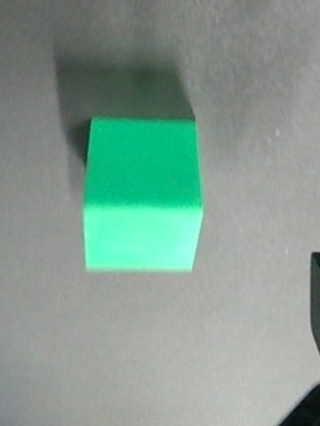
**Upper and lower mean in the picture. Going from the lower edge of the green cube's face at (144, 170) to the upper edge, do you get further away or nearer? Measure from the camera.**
Further away.

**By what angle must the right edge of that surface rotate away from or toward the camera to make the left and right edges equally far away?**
Turn it 2° toward the camera.

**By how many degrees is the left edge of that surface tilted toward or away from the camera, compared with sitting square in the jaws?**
5° toward the camera.

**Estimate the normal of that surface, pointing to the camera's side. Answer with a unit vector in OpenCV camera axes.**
(0.05, -0.52, -0.85)

